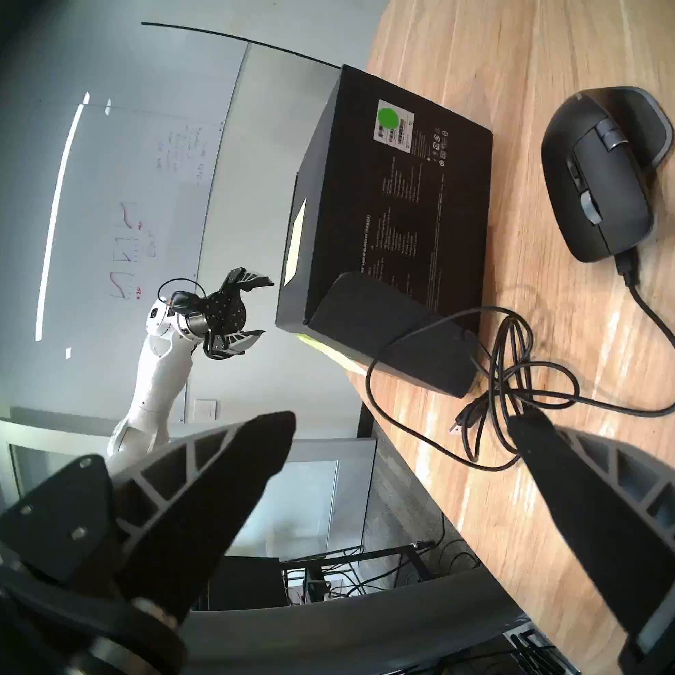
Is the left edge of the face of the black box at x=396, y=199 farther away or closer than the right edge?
closer
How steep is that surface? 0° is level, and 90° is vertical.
90 deg
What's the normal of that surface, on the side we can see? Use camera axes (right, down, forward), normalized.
[0.26, 0.02, -0.96]
